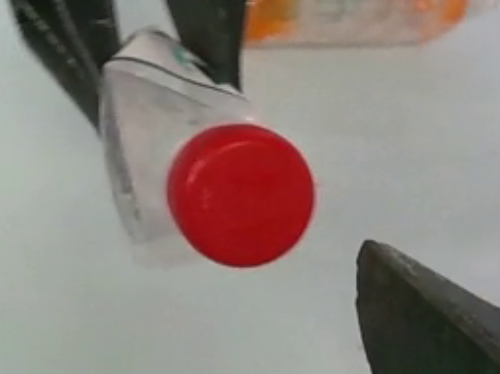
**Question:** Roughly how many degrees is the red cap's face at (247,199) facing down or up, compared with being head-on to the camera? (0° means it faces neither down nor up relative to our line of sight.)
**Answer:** 9 degrees down

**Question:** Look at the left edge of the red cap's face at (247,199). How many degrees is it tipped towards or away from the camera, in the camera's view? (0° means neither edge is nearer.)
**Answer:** 13 degrees towards the camera

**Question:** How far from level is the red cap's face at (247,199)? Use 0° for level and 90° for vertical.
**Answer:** 32 degrees

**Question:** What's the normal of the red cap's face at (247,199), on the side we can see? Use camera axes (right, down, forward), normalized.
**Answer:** [0.23, 0.14, -0.96]

